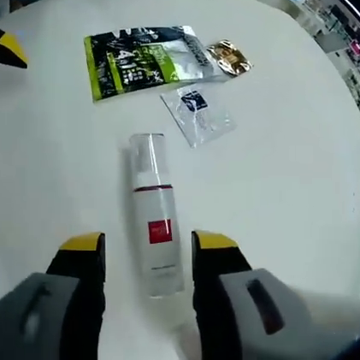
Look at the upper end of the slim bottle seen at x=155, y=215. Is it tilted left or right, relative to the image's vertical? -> Left
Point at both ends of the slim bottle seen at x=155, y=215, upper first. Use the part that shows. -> x=143, y=133 and x=167, y=295
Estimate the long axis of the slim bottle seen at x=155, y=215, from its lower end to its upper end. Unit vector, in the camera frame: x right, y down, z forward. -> (-0.18, -0.98, 0.13)
